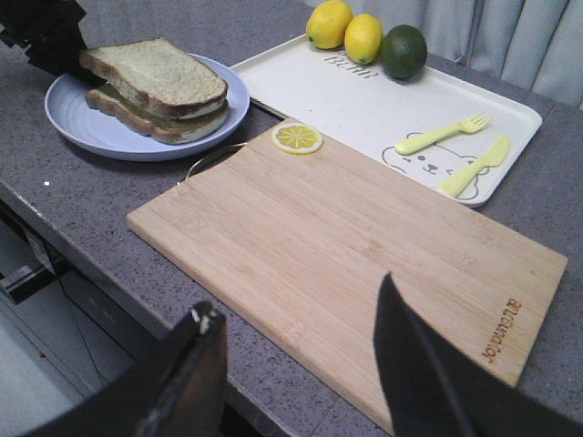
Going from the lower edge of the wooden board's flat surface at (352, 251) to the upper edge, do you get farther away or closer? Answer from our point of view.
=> farther away
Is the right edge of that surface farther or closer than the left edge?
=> farther
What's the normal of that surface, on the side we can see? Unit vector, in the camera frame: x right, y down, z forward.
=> x=0.10, y=-0.70, z=-0.71
